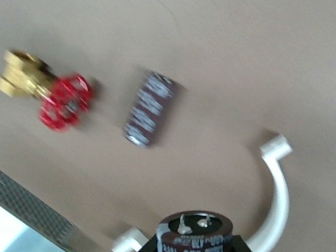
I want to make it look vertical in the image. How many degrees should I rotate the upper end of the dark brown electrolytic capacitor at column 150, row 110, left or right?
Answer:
Turn it 22° left
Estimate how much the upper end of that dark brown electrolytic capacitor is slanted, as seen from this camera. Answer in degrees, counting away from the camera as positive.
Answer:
-14
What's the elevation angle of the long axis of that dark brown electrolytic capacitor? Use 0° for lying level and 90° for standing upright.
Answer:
2°
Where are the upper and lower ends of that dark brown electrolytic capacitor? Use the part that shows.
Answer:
column 164, row 76 and column 136, row 144
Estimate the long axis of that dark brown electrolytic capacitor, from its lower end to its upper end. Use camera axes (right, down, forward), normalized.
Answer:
(0.38, -0.89, -0.26)
